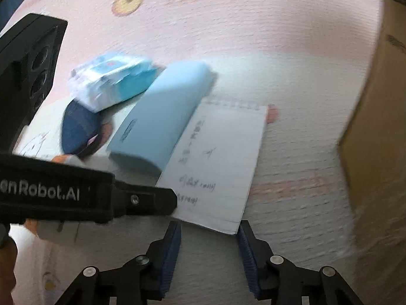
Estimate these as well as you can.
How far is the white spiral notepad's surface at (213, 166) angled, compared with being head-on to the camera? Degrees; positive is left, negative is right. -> 5
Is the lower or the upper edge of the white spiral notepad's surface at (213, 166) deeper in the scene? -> Upper.
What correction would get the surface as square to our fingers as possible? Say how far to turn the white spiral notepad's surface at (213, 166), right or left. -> Turn it 9° right.
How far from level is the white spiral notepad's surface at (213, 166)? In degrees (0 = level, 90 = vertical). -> 2°.
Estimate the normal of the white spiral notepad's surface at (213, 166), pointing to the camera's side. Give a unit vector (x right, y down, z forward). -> [-0.13, -0.61, -0.78]
